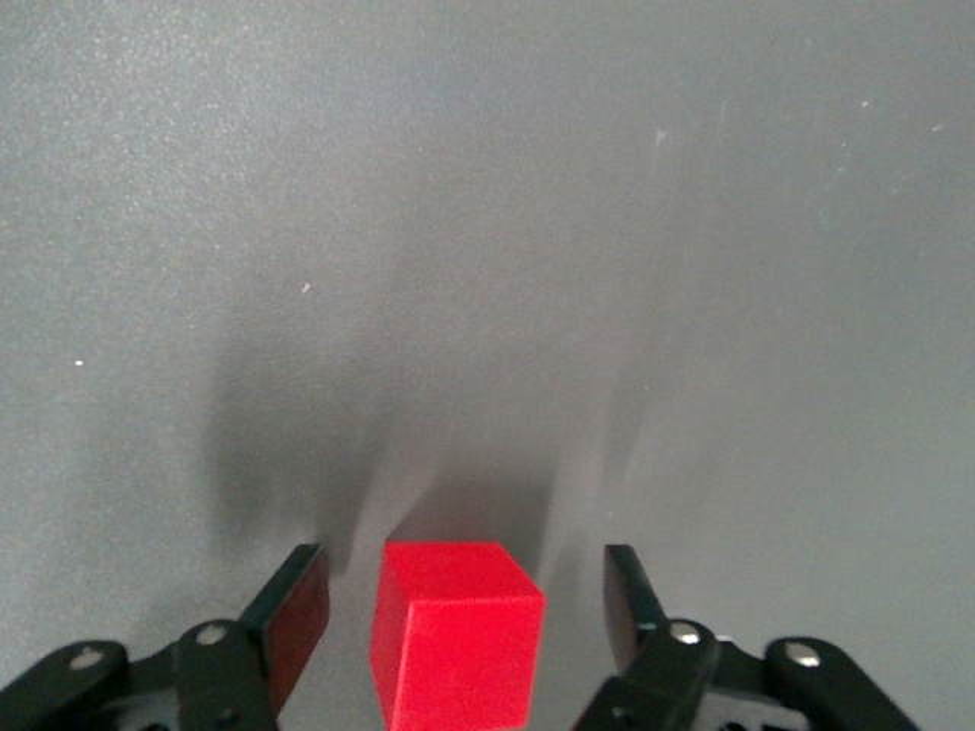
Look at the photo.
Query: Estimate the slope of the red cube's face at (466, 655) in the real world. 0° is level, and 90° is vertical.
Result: 3 degrees.
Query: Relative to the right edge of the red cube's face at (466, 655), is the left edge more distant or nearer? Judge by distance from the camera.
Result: Nearer.
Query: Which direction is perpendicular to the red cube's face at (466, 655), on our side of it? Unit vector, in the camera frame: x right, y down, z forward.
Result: [0.32, 0.05, -0.95]
